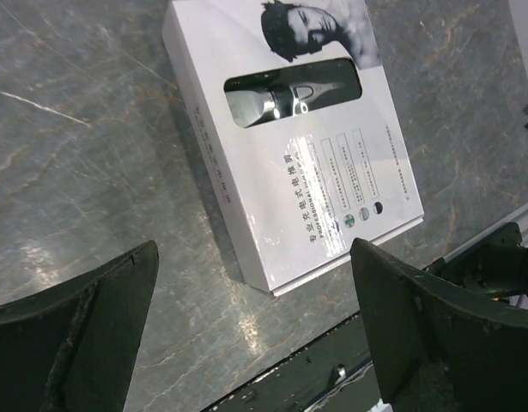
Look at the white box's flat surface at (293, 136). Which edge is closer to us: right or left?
Left.
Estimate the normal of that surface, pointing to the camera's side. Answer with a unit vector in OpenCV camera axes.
(0.42, -0.06, -0.91)
